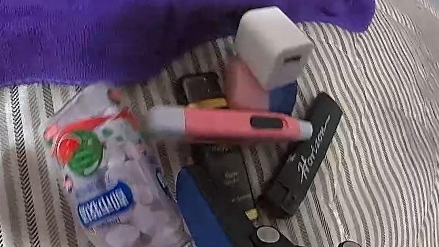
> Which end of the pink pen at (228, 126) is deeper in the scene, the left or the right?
right
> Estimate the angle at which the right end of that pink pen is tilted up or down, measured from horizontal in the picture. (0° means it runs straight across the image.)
2° down
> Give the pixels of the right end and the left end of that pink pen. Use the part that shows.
(313, 128) and (143, 122)
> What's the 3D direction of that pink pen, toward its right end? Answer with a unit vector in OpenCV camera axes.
[0.88, 0.04, 0.48]
